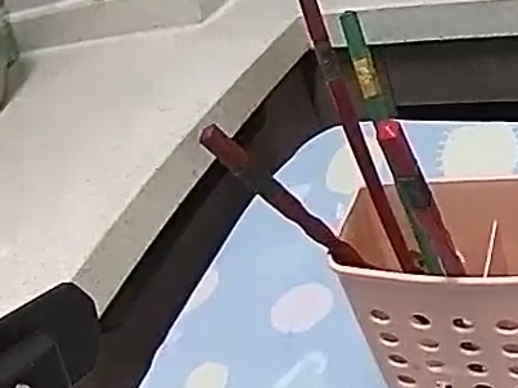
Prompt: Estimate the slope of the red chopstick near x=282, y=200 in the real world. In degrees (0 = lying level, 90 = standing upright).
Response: 66°

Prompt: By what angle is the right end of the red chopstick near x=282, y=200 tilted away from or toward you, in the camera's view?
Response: Away from me by 32°

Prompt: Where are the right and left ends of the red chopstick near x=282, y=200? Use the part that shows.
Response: x=363, y=268 and x=203, y=129

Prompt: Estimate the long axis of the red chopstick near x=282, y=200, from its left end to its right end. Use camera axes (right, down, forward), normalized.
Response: [0.67, 0.55, 0.50]

